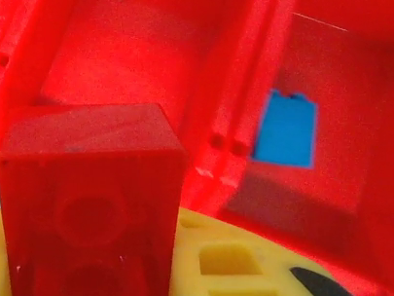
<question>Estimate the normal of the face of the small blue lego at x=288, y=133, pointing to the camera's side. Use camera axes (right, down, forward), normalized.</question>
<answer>x=0.25, y=0.01, z=-0.97</answer>
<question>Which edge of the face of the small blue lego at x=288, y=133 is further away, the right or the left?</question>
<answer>right</answer>
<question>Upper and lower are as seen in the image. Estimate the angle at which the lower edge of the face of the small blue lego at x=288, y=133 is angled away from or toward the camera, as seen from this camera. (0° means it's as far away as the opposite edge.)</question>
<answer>toward by 2°</answer>
